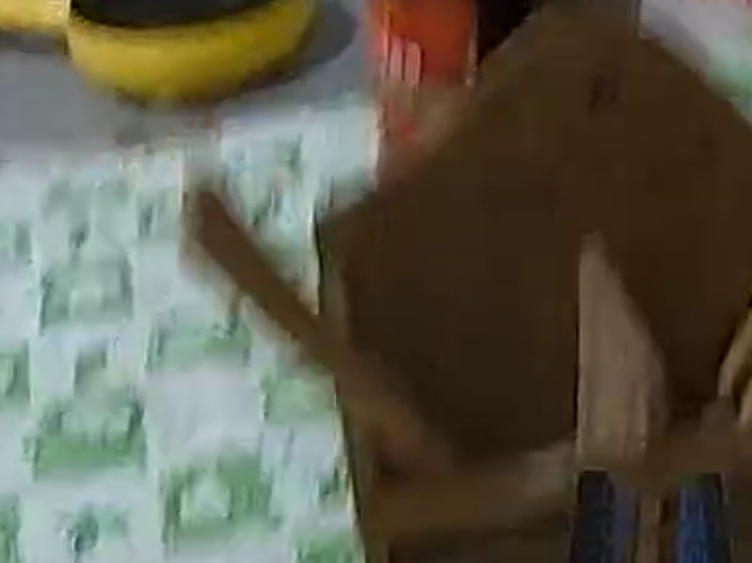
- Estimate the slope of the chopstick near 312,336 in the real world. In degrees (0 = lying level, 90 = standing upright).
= 63°
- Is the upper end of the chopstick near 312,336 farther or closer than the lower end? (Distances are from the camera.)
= closer
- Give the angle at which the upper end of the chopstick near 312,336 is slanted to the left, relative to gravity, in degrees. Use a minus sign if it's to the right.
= 25
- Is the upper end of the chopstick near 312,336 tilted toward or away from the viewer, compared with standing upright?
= toward the viewer
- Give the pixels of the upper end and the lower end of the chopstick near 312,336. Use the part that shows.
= 181,197 and 447,471
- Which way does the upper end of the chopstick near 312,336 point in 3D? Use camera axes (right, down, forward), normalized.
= x=-0.45, y=-0.53, z=-0.72
